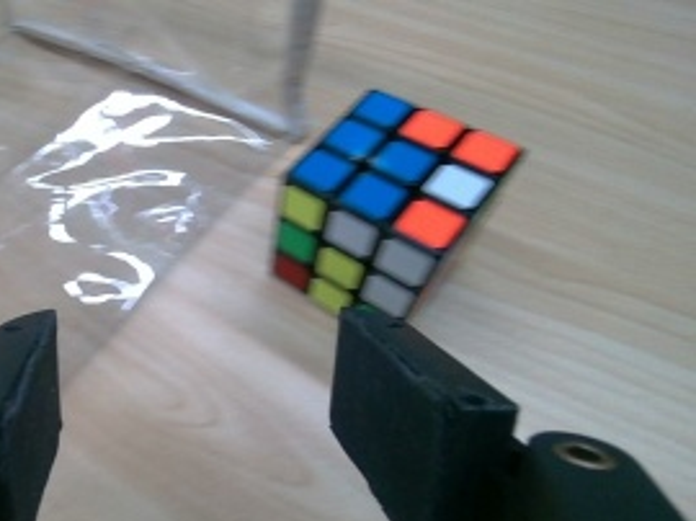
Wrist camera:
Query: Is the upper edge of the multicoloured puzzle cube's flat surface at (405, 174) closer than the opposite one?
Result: no
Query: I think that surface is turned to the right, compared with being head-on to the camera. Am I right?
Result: yes
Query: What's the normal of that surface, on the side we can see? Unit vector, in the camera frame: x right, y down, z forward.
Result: (0.15, -0.58, -0.80)
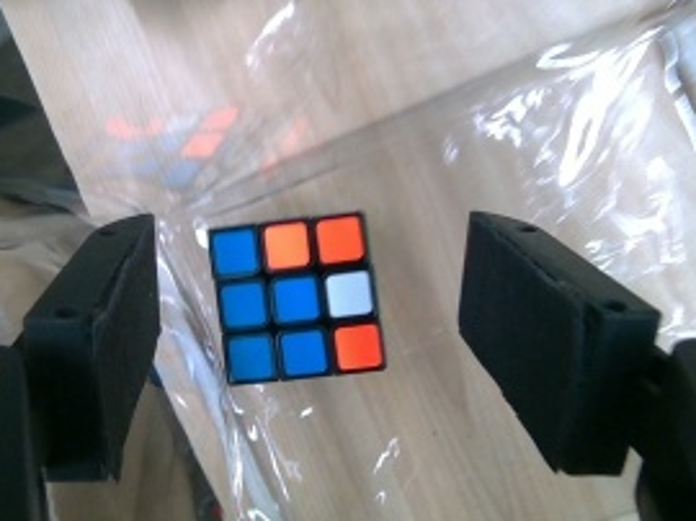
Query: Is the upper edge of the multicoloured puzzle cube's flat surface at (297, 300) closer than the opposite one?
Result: yes
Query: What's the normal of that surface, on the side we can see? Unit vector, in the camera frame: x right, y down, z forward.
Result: (0.01, 0.10, -0.99)
